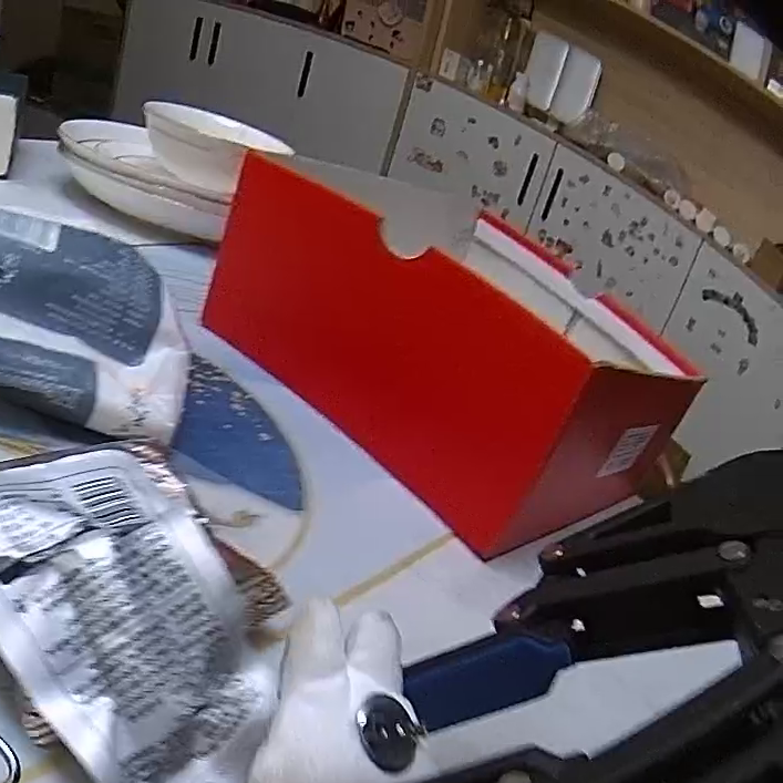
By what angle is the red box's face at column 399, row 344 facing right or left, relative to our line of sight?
31° left
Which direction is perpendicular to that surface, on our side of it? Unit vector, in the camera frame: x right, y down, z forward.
(-0.52, 0.07, -0.85)
